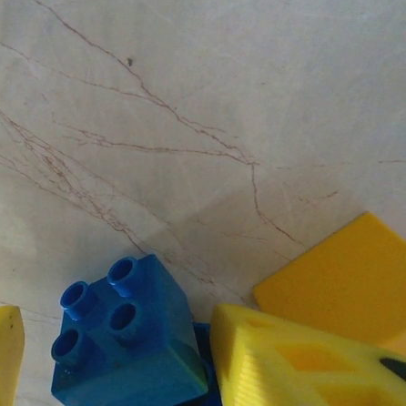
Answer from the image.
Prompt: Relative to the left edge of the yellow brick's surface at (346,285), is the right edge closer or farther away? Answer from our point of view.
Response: Closer

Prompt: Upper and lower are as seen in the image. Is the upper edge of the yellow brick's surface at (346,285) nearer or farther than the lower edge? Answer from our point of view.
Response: Farther

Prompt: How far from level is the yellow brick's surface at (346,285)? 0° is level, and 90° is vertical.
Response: 80°

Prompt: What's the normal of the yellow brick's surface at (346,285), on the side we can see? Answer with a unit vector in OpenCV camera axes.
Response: x=-0.58, y=-0.49, z=-0.65

